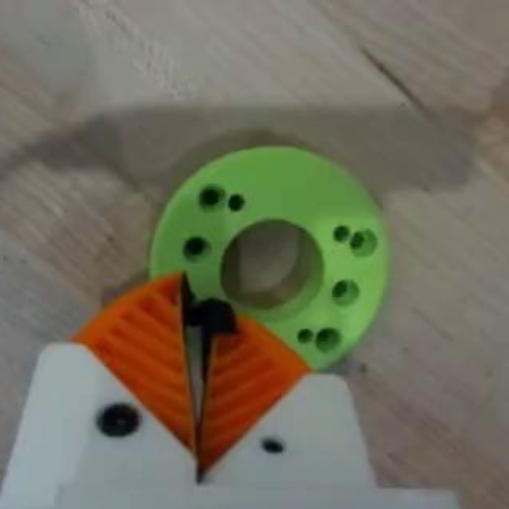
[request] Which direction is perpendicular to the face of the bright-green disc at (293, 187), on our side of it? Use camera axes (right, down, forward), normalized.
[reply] x=0.16, y=0.16, z=-0.97
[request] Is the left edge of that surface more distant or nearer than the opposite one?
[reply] Nearer
